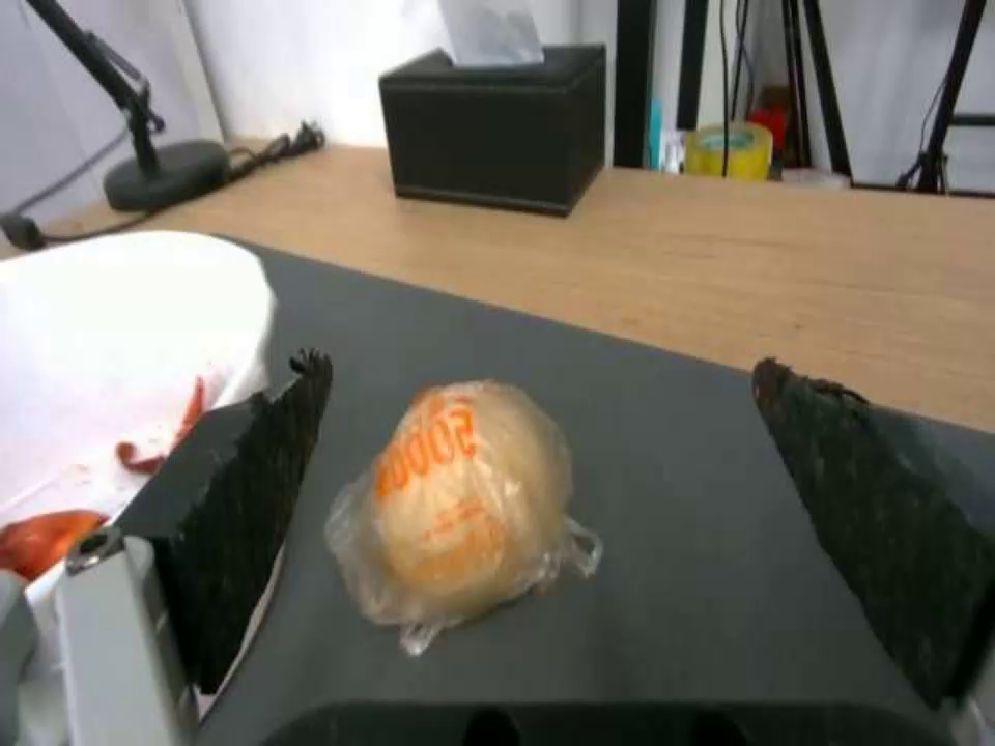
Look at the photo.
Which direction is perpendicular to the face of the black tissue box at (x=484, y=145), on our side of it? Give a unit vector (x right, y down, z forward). (-0.41, 0.55, -0.73)
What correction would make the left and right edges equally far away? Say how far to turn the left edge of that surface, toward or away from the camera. Turn it toward the camera by 27 degrees
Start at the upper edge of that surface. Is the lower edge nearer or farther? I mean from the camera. Farther
